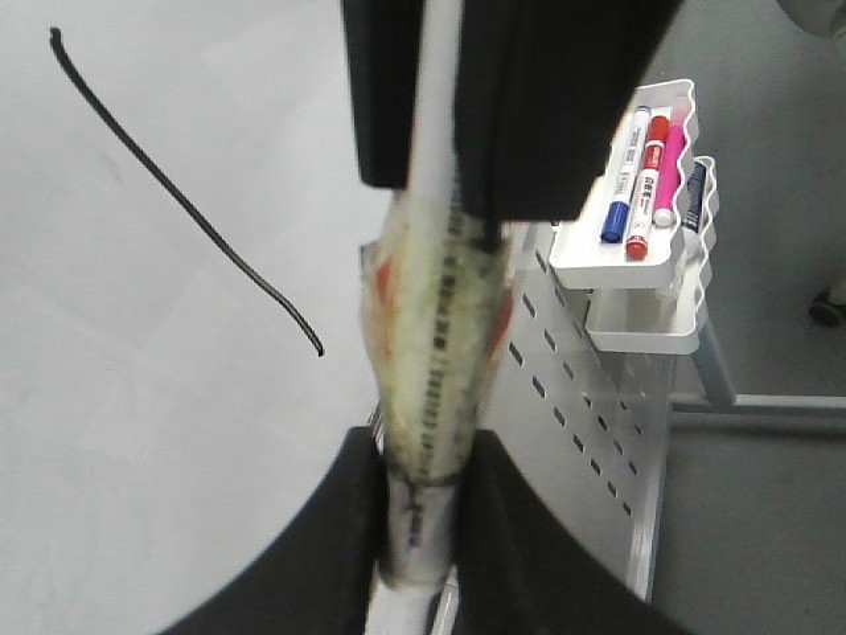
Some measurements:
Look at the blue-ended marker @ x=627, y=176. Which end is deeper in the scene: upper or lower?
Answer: The upper end.
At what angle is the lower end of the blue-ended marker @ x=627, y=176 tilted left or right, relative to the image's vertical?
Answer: Left by 14°.
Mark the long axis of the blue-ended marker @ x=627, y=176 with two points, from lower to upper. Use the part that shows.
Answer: x=610, y=243 and x=644, y=106
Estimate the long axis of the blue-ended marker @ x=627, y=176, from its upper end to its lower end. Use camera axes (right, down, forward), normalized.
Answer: (-0.33, 0.81, -0.49)
